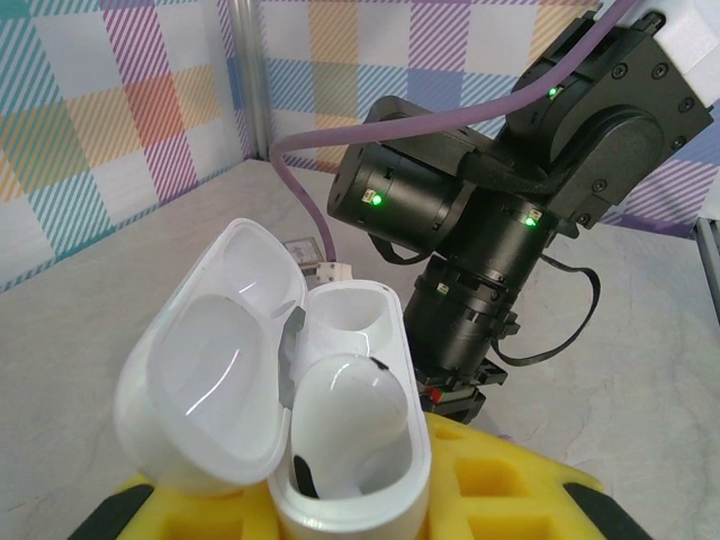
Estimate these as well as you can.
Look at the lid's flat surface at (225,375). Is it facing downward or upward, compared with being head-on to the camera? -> upward
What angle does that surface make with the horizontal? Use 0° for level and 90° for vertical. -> 47°
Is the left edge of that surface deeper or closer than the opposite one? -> closer
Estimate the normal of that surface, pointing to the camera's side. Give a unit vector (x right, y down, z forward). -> [0.71, -0.65, -0.26]
